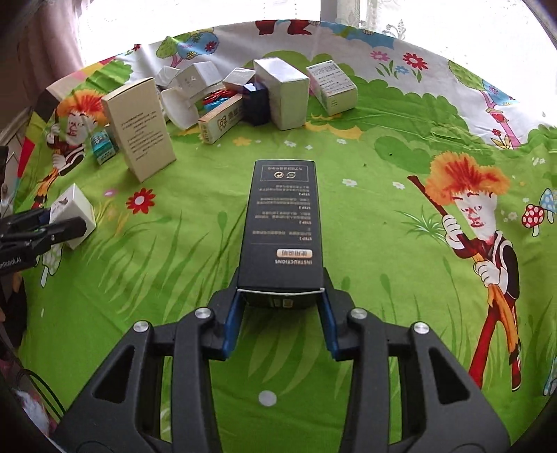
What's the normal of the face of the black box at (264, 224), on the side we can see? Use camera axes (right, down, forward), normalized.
x=-0.02, y=-0.50, z=-0.86

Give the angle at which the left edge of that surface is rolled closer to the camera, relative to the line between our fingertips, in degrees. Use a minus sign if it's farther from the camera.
0

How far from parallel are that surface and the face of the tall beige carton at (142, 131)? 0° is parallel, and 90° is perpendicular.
86°

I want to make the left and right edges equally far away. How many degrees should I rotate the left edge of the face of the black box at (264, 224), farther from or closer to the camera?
turn it 5° closer to the camera

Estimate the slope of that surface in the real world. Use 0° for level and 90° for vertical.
5°

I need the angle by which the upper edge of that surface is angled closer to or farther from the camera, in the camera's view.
31° farther

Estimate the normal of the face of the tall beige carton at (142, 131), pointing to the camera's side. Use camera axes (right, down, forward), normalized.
x=0.75, y=0.53, z=-0.39

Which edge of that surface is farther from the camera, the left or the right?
right

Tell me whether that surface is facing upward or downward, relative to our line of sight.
down

